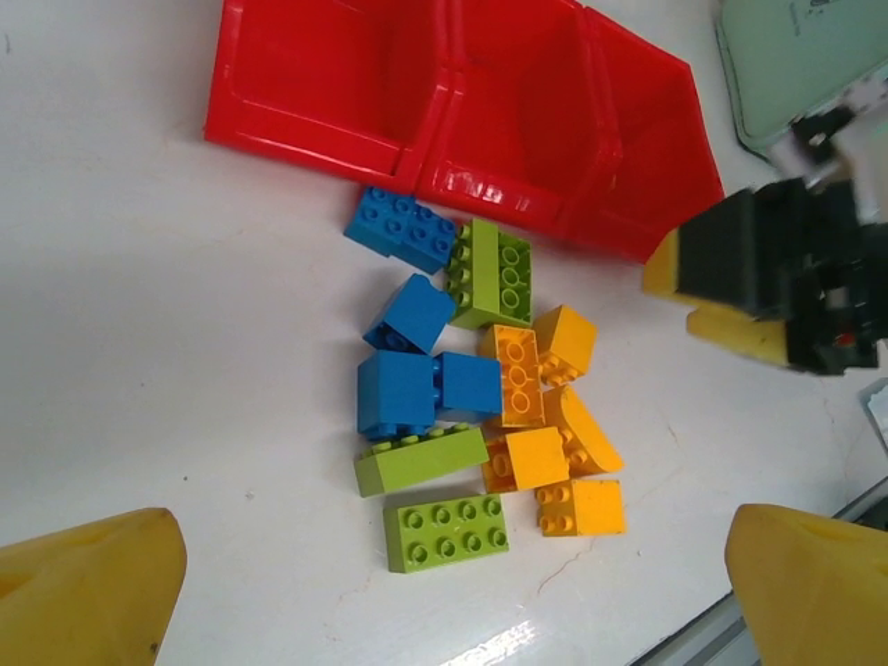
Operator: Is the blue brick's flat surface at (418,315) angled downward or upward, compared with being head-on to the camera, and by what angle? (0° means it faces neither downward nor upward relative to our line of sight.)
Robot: 22° up
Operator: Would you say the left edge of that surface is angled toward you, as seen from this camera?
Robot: Yes
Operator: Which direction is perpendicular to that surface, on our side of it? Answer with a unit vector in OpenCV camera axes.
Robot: (0.47, -0.31, -0.83)
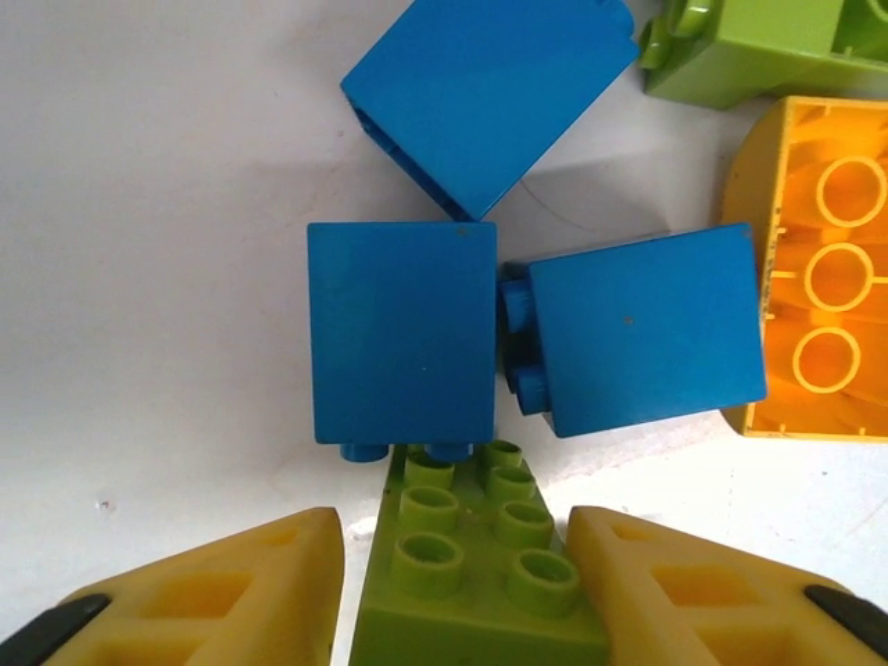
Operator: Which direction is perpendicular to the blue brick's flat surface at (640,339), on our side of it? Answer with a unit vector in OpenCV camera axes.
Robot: (0.02, 0.15, -0.99)
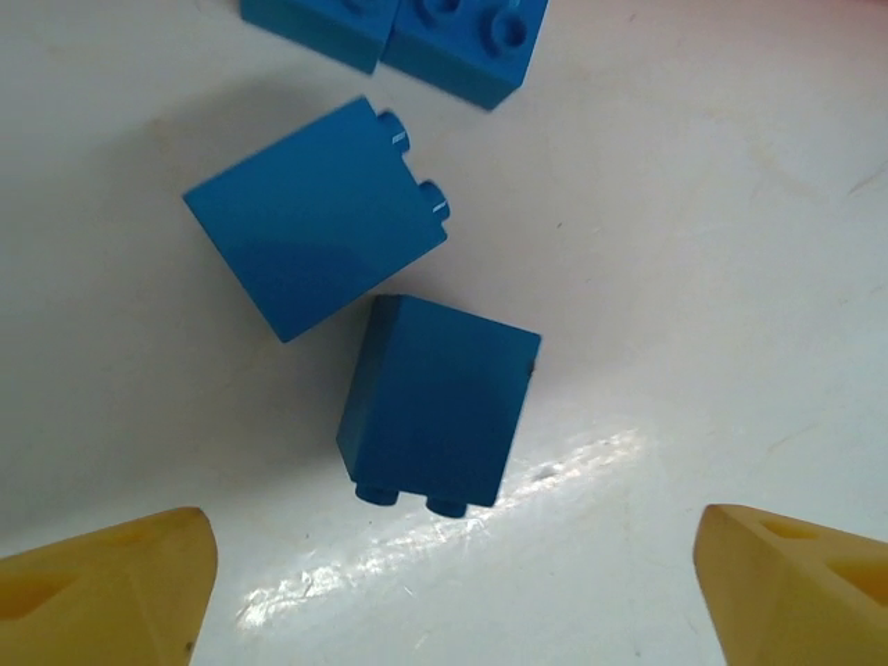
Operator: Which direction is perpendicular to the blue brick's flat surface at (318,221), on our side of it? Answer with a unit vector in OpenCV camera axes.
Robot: (0.26, 0.07, -0.96)
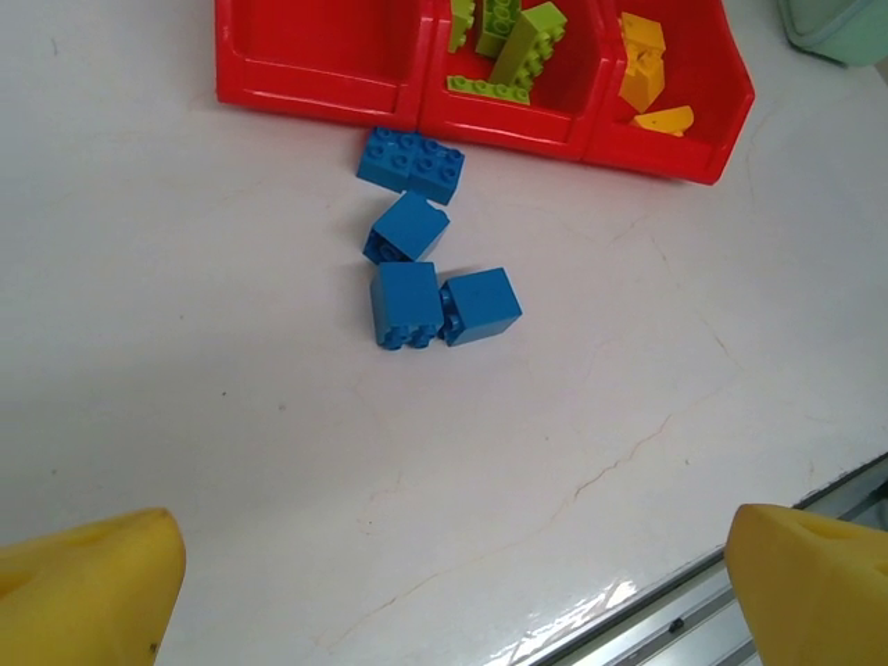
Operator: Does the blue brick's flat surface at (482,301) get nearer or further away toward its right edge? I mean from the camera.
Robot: Further away
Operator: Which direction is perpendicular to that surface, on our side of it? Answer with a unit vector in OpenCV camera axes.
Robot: (0.31, -0.33, -0.89)
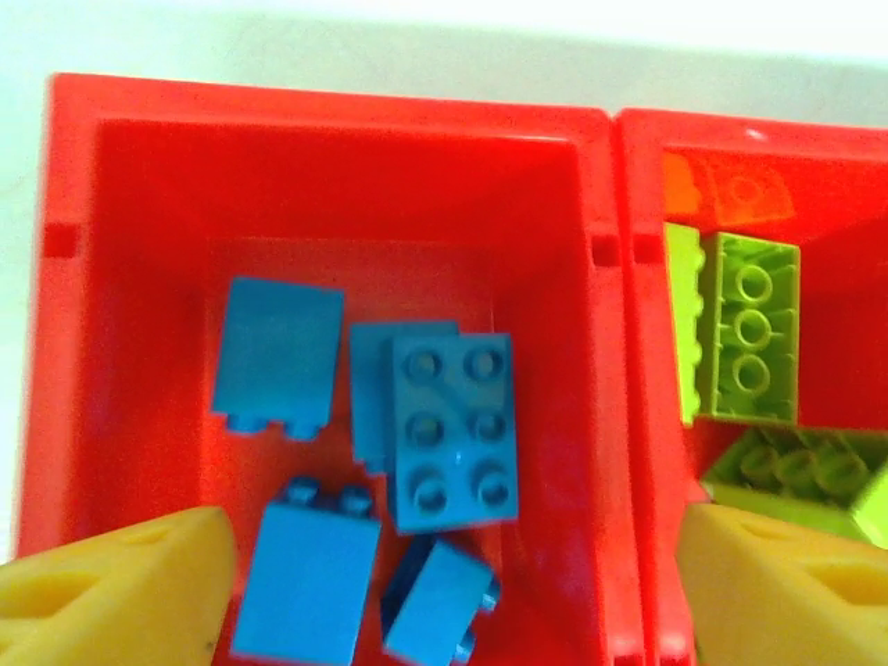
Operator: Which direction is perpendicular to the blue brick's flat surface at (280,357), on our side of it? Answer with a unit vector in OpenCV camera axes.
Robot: (0.20, -0.10, -0.98)
